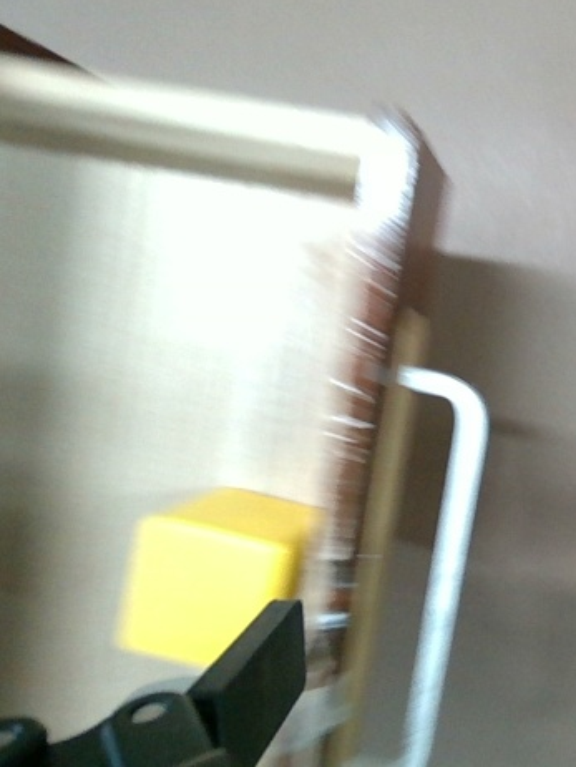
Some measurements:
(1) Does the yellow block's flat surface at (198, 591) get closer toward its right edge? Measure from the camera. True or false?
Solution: True.
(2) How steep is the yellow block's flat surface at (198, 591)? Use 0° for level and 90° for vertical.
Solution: 2 degrees.
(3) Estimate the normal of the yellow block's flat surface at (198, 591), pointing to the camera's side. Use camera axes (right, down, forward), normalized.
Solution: x=-0.42, y=0.04, z=-0.90
